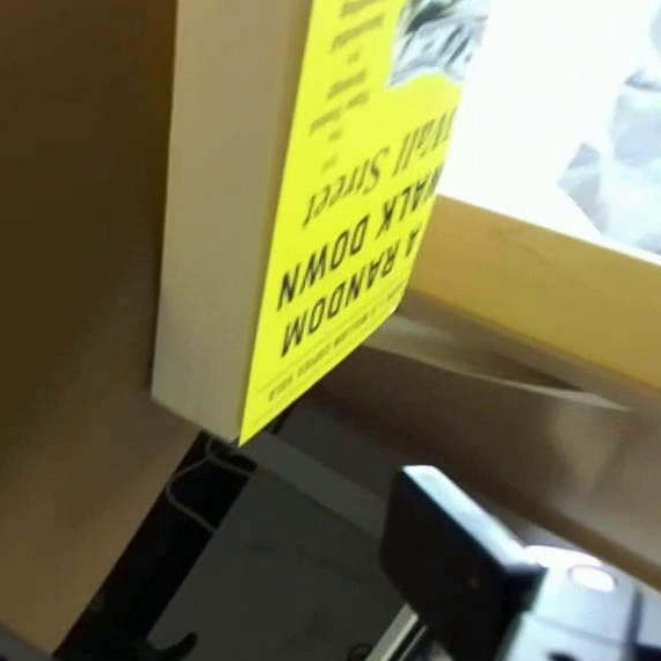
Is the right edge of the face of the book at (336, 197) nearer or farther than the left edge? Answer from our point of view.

farther

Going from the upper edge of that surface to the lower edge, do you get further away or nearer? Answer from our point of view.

further away

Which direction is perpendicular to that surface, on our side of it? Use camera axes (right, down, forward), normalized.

(0.84, 0.42, -0.35)

